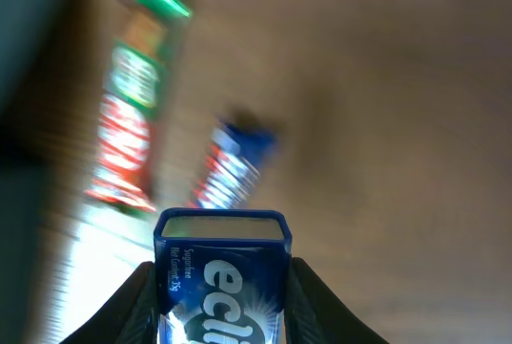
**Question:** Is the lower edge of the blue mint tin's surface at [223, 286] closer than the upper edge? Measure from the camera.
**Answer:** nope

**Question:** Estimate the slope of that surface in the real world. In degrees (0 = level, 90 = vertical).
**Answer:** 8°

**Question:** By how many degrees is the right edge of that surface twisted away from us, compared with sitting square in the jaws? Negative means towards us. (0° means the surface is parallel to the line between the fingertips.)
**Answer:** 0

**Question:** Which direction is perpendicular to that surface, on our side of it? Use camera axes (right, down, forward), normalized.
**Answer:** [0.11, 0.26, -0.96]

